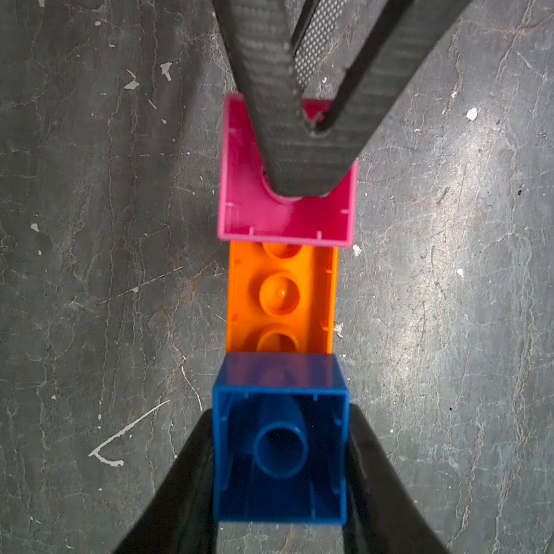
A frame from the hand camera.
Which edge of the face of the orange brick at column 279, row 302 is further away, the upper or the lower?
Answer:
The lower edge
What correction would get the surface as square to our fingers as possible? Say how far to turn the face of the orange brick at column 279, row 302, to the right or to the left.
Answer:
Turn it 3 deg to the right
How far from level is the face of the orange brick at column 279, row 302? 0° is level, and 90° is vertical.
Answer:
3 deg
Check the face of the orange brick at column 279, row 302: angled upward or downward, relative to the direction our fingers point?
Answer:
Upward
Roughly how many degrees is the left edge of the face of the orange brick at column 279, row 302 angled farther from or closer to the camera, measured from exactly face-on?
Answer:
3 deg farther from the camera
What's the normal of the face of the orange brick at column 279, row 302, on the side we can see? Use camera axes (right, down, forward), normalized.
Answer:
x=-0.06, y=0.21, z=-0.98
